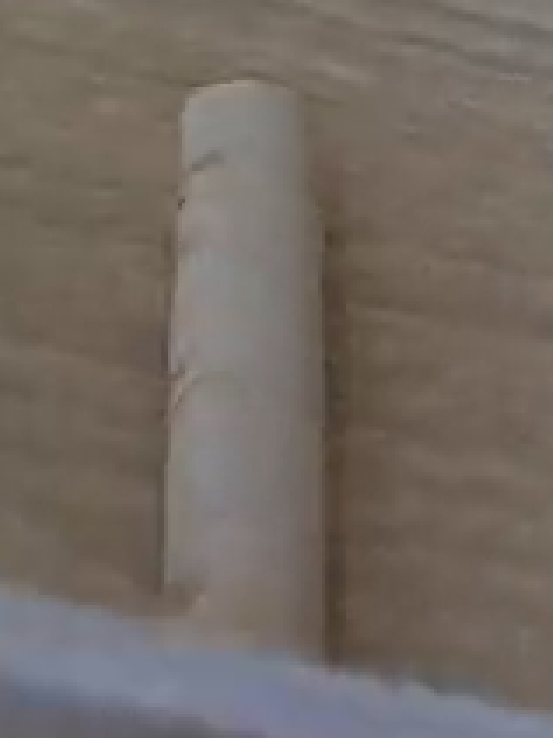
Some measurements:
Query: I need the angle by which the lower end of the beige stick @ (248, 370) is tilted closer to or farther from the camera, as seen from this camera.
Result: 33° closer
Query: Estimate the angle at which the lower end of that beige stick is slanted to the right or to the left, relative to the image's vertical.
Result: 0°
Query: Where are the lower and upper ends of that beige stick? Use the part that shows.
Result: (248, 660) and (247, 78)
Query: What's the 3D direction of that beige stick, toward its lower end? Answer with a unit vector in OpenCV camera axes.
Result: x=0.01, y=0.85, z=-0.53
